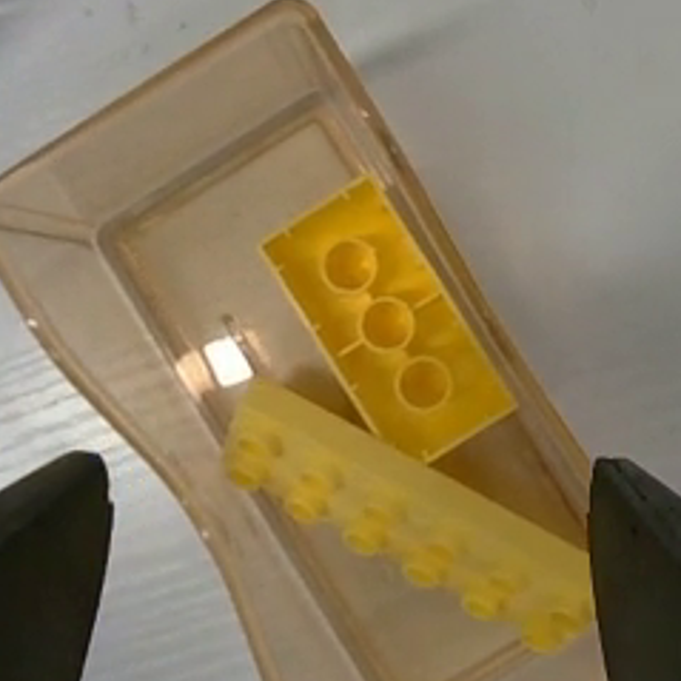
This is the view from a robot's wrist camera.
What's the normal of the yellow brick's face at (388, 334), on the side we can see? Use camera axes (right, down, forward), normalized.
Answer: x=-0.20, y=0.00, z=-0.98
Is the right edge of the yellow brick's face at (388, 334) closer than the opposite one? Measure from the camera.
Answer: yes
